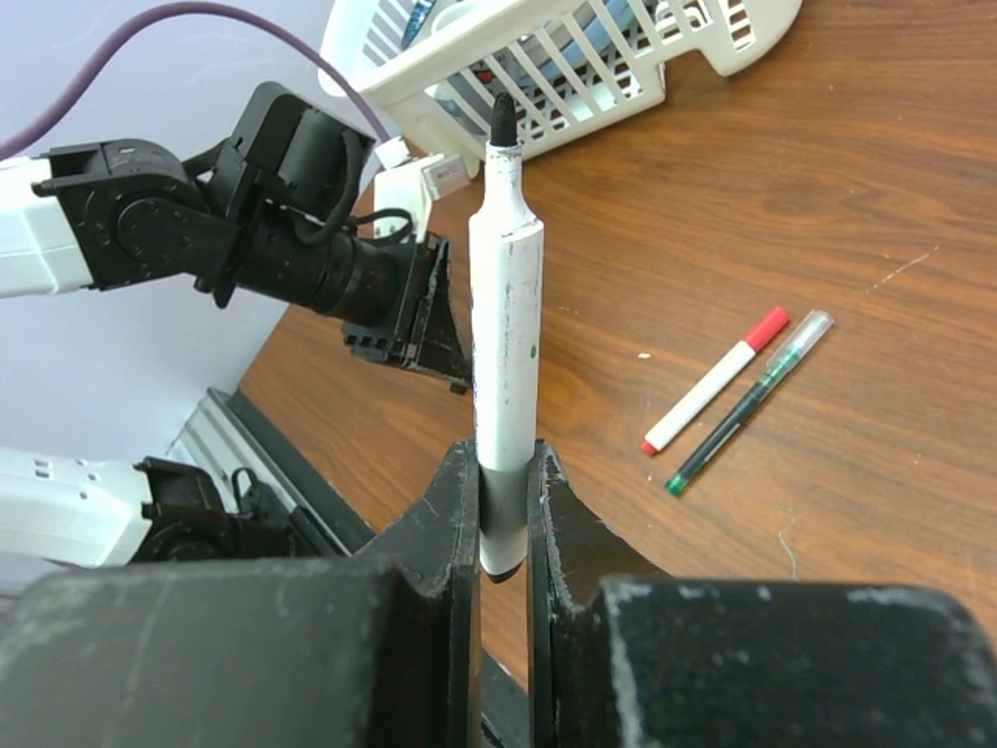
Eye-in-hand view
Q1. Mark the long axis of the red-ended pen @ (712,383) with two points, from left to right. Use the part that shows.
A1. (644,451) and (785,311)

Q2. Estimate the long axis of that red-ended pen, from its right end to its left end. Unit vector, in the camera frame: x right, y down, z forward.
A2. (-0.68, 0.72, 0.14)

